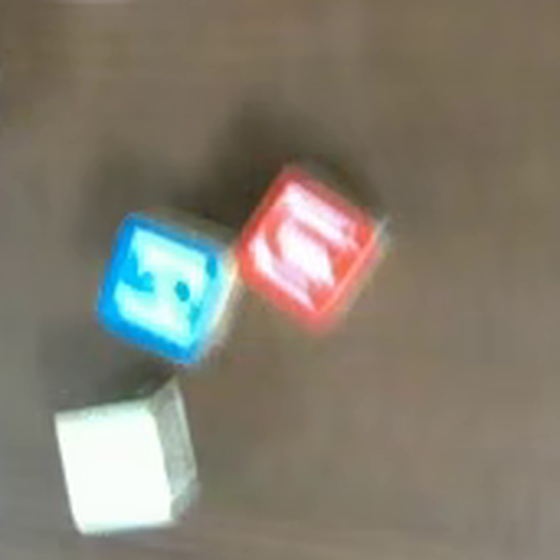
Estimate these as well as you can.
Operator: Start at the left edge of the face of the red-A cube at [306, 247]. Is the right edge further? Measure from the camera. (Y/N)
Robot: N
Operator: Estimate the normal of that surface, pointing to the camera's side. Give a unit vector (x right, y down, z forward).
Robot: (-0.24, 0.15, -0.96)
